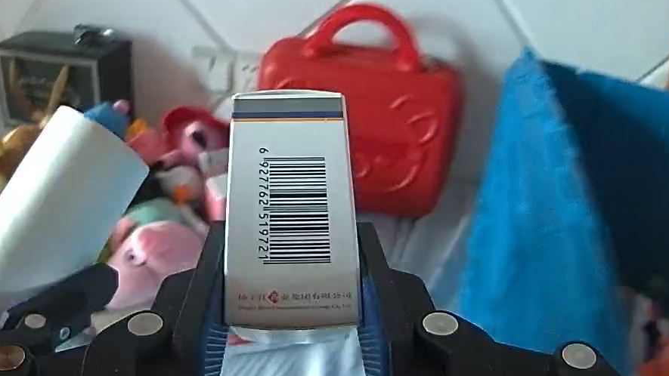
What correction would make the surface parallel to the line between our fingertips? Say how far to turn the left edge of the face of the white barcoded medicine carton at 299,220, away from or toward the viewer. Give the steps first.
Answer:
Normal (right, down, forward): [0.08, -0.45, -0.89]
Line between the fingertips: [1.00, 0.00, 0.09]
Result: 0°
